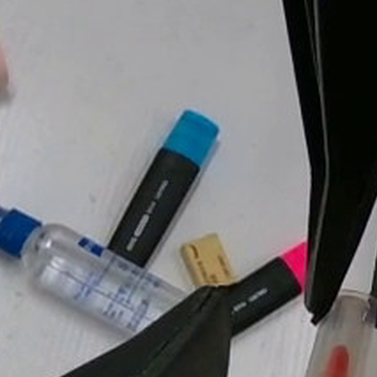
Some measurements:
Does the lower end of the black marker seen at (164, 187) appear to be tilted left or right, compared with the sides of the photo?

left

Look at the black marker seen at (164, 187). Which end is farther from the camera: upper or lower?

upper

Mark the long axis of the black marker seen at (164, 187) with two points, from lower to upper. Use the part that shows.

(124, 258) and (203, 116)

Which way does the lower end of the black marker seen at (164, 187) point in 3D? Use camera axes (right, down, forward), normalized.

(-0.44, 0.82, -0.38)

